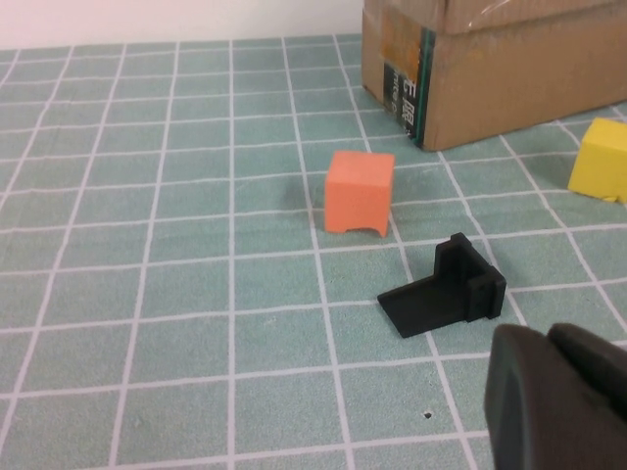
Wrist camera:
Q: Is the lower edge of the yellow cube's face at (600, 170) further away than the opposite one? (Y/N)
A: Y
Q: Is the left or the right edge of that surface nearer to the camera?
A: The right edge
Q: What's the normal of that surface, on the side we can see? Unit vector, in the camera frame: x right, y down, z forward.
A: [-0.56, 0.55, -0.62]
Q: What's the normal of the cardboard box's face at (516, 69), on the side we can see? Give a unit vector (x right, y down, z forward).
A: [0.39, 0.61, -0.69]
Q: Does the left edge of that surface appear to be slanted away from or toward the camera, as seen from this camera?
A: Toward the camera
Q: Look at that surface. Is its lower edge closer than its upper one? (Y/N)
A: N
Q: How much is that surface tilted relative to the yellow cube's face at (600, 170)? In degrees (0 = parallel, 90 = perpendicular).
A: 57°
